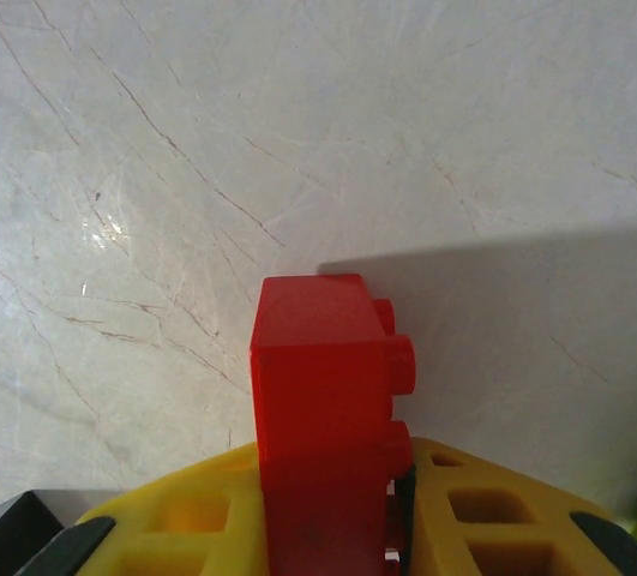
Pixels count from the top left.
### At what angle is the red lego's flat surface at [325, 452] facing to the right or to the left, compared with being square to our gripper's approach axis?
4 deg to the right

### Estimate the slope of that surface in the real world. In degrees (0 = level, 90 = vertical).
10 deg

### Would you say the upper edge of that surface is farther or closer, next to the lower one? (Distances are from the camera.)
closer

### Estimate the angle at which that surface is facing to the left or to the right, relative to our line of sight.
4 deg to the right

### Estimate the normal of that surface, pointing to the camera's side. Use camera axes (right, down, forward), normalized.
x=0.03, y=0.31, z=-0.95

